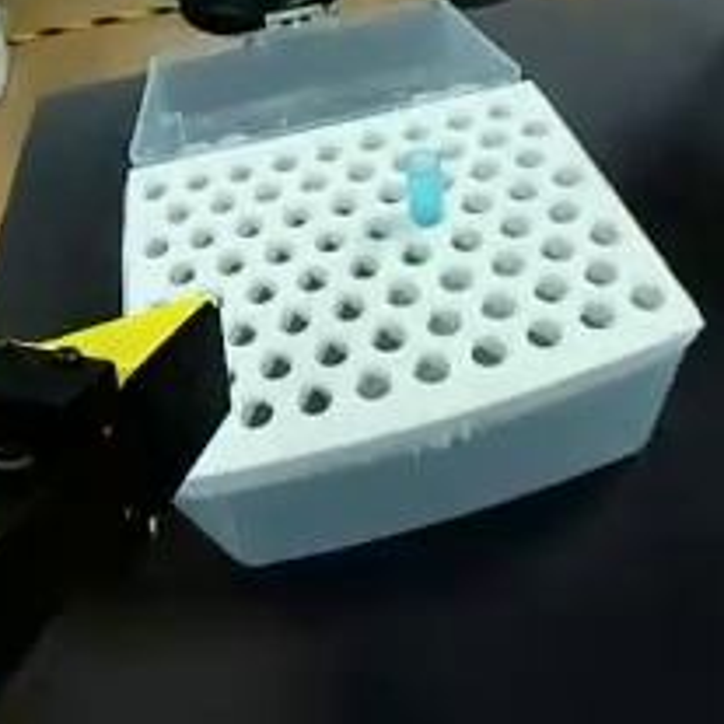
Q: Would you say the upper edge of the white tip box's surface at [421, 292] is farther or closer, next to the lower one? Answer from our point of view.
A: Farther.
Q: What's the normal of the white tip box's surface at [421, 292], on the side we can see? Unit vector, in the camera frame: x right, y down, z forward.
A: (-0.11, -0.54, -0.83)
